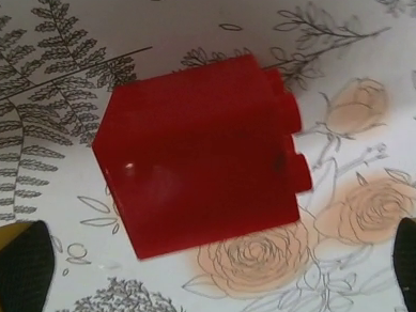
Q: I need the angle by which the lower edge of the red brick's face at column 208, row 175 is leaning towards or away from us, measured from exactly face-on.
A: Away from us by 32°.
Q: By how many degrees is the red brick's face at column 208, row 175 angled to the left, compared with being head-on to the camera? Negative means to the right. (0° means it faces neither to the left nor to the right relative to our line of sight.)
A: -3
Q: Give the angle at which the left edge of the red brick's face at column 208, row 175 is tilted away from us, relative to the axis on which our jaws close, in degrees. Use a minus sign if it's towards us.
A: -4
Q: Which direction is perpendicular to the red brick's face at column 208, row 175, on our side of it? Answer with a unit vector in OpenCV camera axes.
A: (0.05, 0.49, -0.87)
